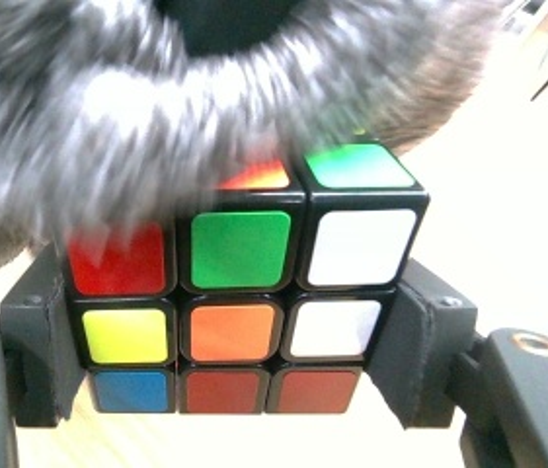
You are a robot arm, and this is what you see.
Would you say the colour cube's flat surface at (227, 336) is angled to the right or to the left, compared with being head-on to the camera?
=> to the right
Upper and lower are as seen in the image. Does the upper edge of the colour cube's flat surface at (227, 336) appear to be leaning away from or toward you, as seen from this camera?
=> toward me
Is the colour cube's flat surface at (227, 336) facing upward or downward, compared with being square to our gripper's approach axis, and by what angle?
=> 14° downward
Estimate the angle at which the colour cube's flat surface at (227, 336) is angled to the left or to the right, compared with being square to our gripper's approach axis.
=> 1° to the right
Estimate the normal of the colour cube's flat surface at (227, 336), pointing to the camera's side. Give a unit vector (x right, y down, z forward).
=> [0.20, 0.52, -0.83]
